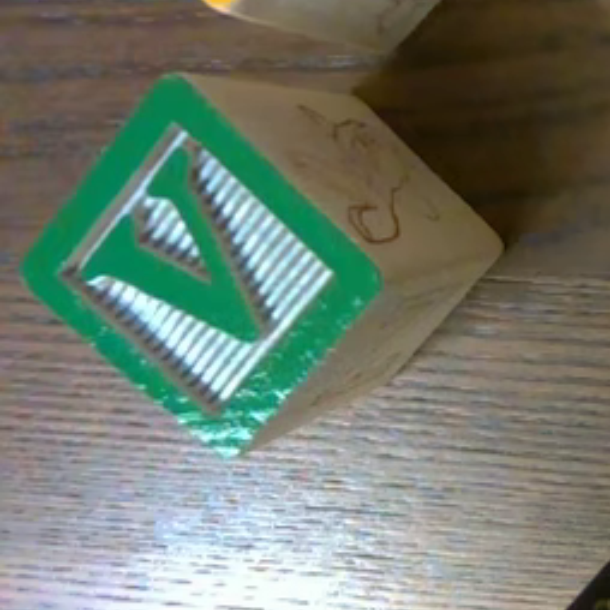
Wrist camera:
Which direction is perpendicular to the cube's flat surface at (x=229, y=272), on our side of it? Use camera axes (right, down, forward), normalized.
[-0.57, 0.18, -0.80]
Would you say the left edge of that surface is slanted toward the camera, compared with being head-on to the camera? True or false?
false
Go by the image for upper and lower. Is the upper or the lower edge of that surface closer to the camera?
upper
